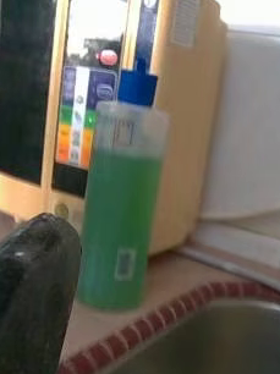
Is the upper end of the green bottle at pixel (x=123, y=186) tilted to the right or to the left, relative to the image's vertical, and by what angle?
right by 7 degrees
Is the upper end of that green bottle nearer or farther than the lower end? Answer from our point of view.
nearer
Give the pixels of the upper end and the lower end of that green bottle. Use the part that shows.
(x=139, y=62) and (x=107, y=309)
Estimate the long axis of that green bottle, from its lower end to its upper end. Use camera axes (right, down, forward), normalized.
[0.14, -0.98, -0.14]
